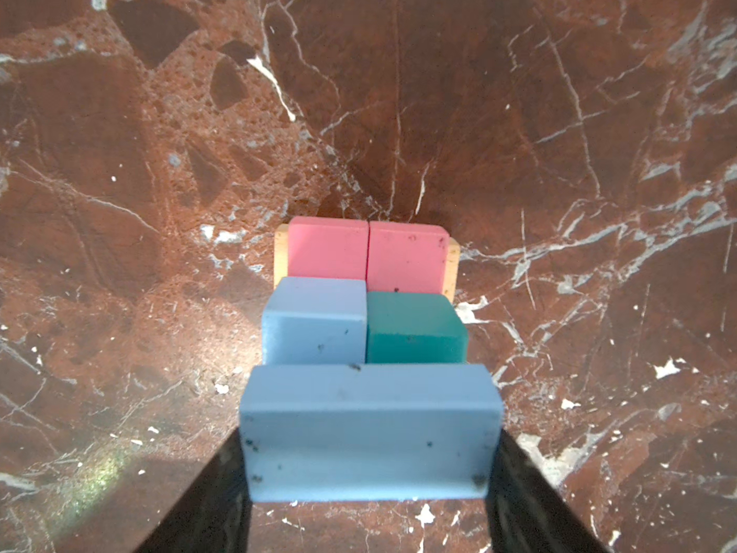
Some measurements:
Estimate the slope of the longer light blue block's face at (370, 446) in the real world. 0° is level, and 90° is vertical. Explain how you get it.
Normal (right, down, forward): (0.03, 0.37, -0.93)
Up: (0.03, 0.33, -0.94)
Result: 2°
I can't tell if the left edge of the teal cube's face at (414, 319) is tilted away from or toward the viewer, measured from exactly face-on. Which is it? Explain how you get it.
Normal (right, down, forward): (0.07, -0.91, -0.40)
Result: toward the viewer
